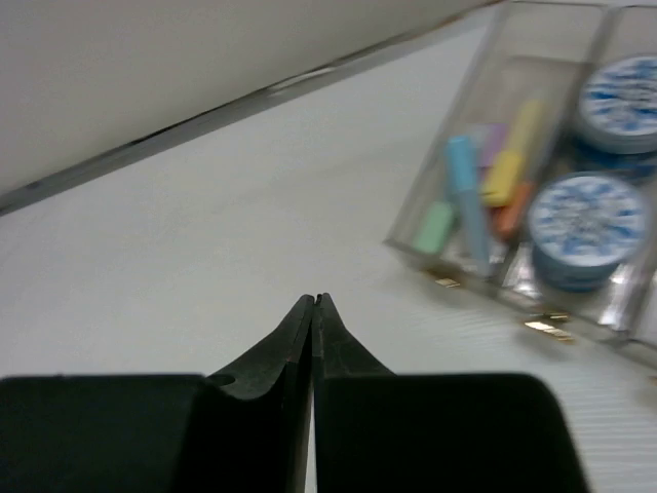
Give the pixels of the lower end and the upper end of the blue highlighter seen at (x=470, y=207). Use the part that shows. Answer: (x=484, y=277) and (x=455, y=136)
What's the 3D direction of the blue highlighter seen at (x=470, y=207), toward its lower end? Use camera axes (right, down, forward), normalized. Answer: [0.07, 0.94, -0.33]
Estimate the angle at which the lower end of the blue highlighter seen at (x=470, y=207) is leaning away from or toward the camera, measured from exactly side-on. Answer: Toward by 22°.
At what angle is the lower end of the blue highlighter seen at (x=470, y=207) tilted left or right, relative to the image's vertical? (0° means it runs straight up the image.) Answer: Right by 11°.
